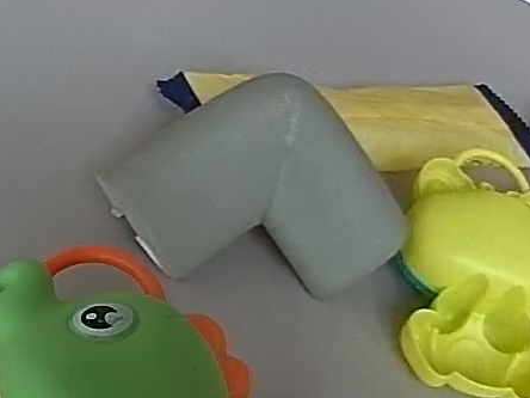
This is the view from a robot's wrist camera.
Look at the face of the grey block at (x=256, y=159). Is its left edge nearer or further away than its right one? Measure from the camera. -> nearer
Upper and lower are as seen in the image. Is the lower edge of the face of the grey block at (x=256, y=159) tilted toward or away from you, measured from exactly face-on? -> away
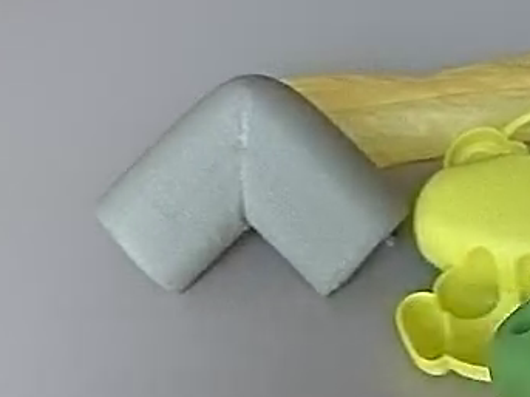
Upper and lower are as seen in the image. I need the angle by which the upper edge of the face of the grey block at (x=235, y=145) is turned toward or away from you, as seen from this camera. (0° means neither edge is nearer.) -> toward by 4 degrees
